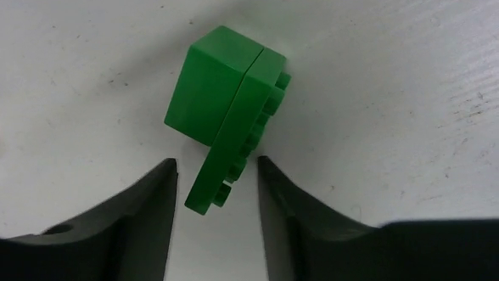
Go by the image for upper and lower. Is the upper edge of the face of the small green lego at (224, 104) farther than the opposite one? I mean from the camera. no
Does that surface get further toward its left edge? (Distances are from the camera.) yes
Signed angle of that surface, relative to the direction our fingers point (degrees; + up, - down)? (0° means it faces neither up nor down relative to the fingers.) 28
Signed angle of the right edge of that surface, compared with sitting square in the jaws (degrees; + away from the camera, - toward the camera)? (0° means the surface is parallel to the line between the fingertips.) -18
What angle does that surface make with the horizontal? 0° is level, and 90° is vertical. 5 degrees
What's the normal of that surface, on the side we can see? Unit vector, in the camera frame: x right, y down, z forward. (-0.25, 0.41, -0.88)
